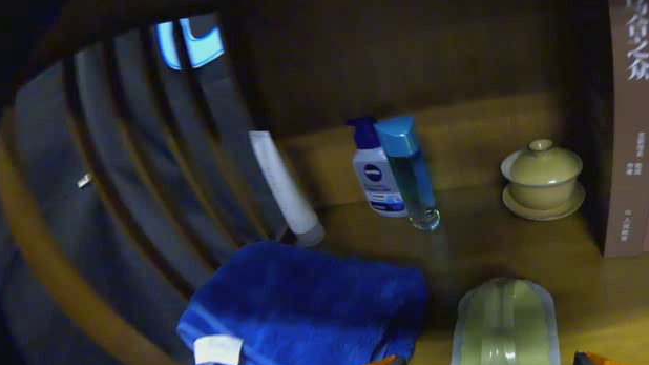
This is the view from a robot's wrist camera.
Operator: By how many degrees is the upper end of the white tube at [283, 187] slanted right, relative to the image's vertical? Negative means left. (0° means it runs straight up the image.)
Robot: -27
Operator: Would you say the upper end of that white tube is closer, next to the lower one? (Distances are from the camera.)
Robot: yep
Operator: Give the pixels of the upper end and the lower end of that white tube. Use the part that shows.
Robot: [256, 128] and [315, 244]
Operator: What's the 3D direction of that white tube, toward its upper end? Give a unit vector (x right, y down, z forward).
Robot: x=-0.36, y=-0.85, z=-0.40
